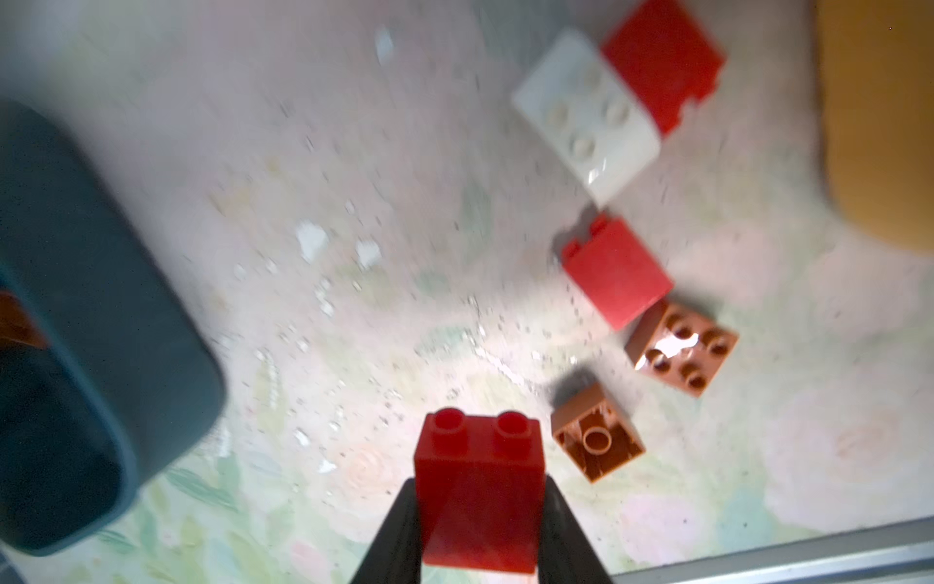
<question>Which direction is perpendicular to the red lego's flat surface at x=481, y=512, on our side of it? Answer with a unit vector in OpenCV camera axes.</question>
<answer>[-0.09, 0.26, -0.96]</answer>
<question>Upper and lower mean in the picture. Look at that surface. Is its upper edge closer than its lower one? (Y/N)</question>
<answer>Y</answer>
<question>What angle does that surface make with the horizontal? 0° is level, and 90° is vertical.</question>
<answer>7°</answer>
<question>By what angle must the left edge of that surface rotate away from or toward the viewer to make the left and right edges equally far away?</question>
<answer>Turn it toward the viewer by 5°</answer>
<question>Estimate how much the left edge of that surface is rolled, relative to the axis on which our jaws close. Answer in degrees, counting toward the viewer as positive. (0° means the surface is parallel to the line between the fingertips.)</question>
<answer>-5</answer>
